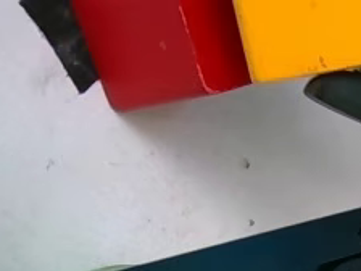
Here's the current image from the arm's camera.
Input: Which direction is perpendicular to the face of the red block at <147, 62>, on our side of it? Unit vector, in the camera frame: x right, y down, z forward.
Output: [-0.68, 0.28, -0.68]
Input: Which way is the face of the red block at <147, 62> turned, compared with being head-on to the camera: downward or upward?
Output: Down.
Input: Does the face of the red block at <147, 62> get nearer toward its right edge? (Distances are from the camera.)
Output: Yep.
